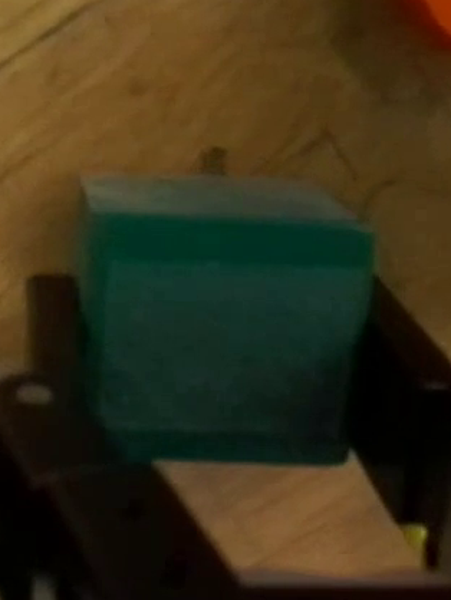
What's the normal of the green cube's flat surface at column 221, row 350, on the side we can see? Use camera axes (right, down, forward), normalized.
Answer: [0.21, 0.34, -0.92]
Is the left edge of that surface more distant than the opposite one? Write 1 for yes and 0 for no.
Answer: 0
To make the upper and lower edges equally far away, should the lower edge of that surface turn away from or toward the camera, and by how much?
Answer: turn it toward the camera by 23°
